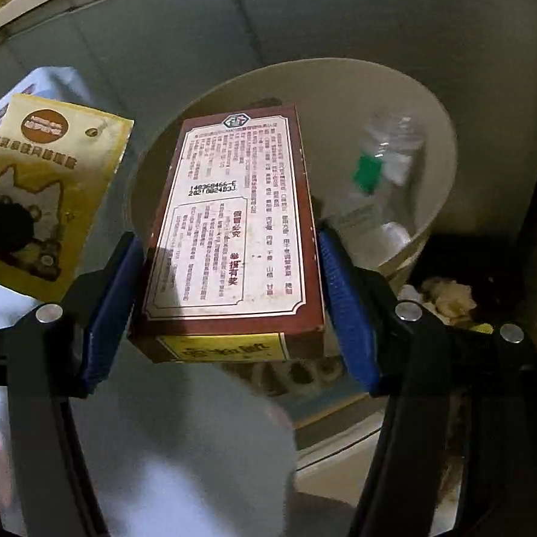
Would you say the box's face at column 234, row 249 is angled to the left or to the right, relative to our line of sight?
Left.
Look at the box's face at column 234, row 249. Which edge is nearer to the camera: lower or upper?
Lower.
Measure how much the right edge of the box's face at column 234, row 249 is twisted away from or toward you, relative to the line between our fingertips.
Toward by 12°.
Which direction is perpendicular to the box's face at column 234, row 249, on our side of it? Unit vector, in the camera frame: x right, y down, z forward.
[-0.13, -0.55, -0.82]
